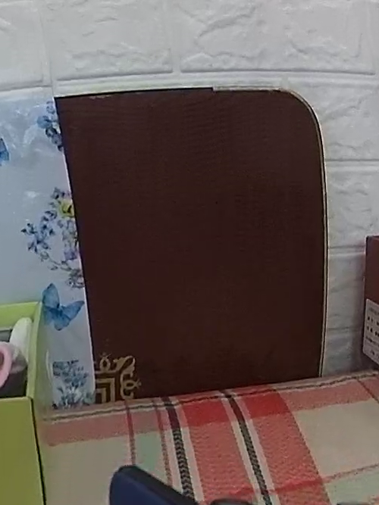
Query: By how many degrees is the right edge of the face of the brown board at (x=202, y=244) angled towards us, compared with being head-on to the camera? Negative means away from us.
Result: -15
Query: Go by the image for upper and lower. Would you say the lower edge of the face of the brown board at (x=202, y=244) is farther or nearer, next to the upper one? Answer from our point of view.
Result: Farther
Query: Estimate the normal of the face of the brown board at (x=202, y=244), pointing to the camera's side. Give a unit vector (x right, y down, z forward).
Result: [0.24, 0.18, -0.95]
